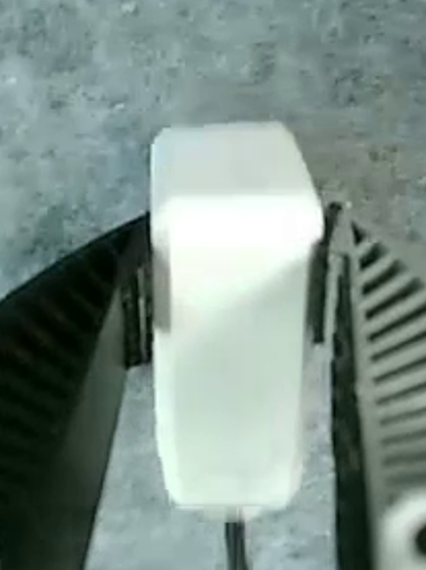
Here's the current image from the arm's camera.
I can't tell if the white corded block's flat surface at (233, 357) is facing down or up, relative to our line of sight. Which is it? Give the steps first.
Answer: Normal (right, down, forward): [0.00, 0.60, -0.80]
Result: down
